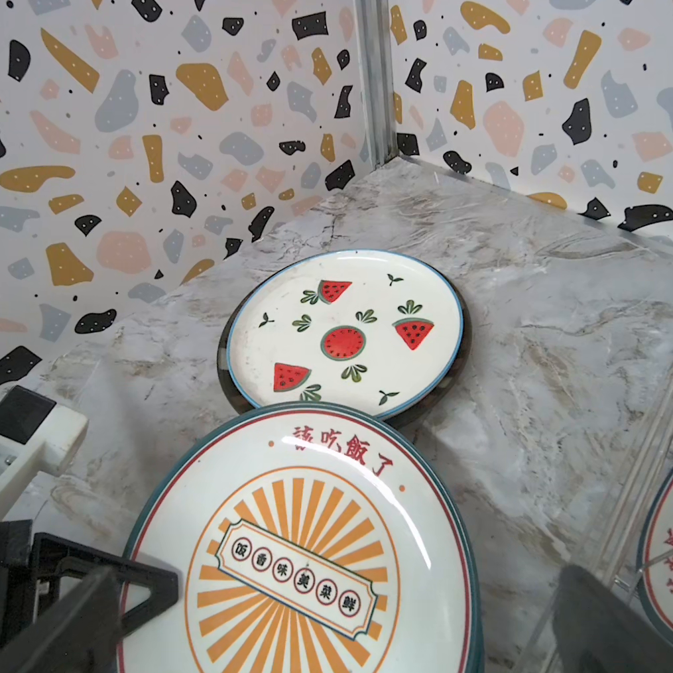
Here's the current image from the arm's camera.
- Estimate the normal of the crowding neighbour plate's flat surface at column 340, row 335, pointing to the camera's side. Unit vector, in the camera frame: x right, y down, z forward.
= (-0.16, -0.71, -0.69)
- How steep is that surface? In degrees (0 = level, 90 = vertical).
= 0°.
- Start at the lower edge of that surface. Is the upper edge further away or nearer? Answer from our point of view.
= Further away.
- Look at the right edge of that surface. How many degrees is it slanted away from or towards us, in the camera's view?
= 13° towards.
